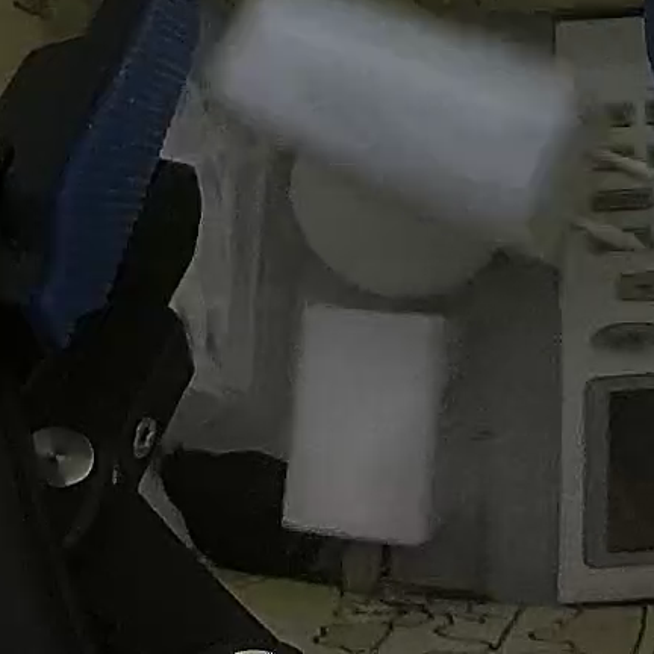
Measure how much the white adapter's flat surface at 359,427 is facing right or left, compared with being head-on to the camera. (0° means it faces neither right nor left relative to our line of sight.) left by 13°
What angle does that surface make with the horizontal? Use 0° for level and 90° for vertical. 2°
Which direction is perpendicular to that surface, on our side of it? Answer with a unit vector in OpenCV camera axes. x=-0.26, y=0.03, z=-0.97
